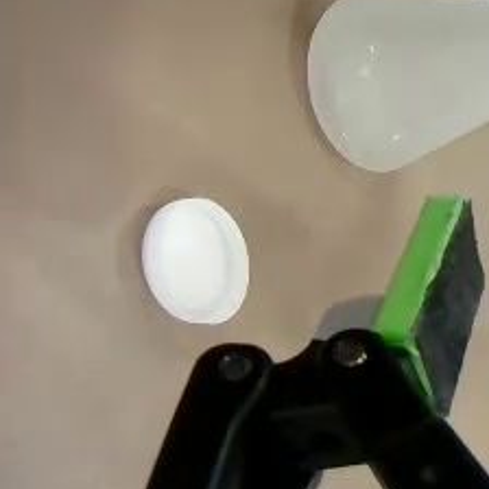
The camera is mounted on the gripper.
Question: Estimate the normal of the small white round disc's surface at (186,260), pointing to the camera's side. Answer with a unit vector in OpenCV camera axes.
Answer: x=0.69, y=-0.08, z=-0.72

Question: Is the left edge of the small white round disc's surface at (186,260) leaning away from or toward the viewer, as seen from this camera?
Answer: Toward the viewer.

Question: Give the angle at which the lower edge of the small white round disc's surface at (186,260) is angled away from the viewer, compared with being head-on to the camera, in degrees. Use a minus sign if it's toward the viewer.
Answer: -4

